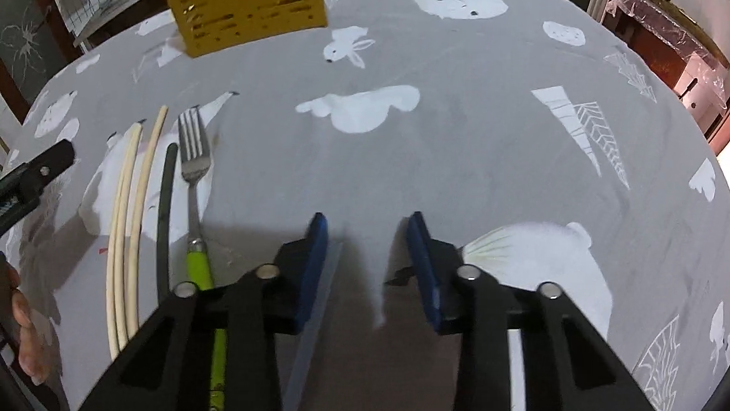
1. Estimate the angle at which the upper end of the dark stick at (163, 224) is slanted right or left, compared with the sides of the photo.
3° right
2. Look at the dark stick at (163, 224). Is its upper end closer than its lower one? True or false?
false
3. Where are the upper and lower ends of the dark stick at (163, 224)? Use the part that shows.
(173, 142) and (164, 306)
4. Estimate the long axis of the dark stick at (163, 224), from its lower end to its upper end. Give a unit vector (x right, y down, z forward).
x=-0.29, y=-0.86, z=0.43
